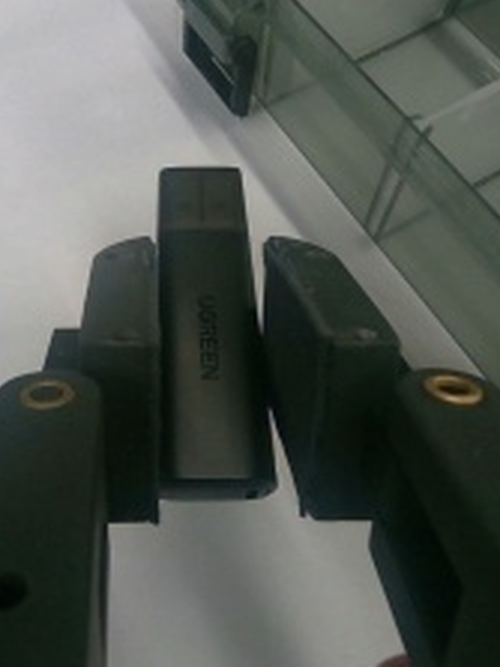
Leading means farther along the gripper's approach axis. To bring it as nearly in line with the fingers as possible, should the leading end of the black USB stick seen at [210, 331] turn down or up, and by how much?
turn it down by 38°
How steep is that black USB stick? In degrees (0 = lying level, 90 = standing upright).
10°
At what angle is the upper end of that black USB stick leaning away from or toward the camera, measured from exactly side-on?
away by 34°
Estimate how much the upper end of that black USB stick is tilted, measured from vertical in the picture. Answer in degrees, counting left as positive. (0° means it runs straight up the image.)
4
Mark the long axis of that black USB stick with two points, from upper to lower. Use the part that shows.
[197, 166] and [223, 499]
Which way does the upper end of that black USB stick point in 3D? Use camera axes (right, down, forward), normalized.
(-0.10, -0.85, 0.52)
